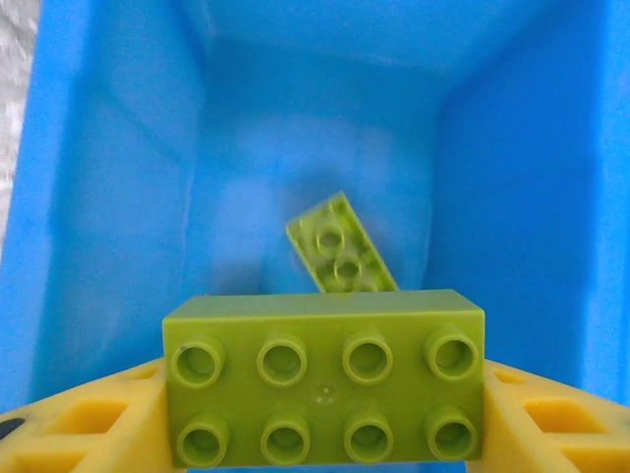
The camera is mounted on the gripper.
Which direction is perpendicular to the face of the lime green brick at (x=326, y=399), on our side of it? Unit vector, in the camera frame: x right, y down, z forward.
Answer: x=-0.01, y=0.06, z=-1.00
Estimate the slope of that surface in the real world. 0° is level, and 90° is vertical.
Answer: 8°.
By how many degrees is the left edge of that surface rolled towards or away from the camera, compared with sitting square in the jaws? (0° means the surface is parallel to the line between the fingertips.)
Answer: 1° towards.
